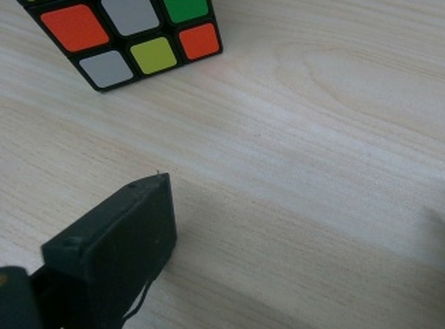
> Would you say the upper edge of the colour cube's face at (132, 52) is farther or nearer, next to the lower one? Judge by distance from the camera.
Nearer
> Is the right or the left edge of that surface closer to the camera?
Left
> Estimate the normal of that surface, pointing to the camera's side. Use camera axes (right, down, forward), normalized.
x=0.33, y=0.79, z=-0.51
